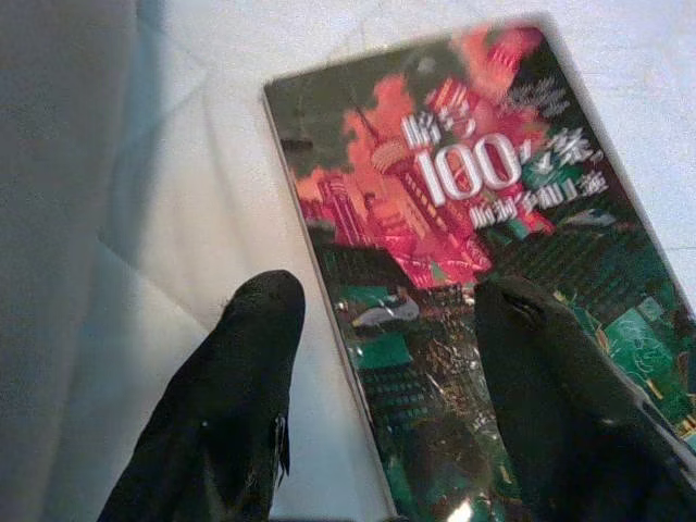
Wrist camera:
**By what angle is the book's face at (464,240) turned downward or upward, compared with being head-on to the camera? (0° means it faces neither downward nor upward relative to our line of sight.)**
up by 21 deg

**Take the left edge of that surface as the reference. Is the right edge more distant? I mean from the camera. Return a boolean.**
true

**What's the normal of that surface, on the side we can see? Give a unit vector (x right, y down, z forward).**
x=0.11, y=-0.29, z=-0.95

